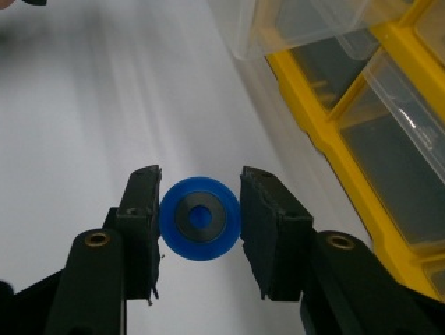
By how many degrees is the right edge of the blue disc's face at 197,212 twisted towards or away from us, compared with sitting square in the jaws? 5 degrees towards us
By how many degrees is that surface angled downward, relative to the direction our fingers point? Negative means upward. -28
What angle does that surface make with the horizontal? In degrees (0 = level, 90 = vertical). 15 degrees
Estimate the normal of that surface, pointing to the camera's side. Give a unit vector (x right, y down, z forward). [0.10, -0.18, -0.98]
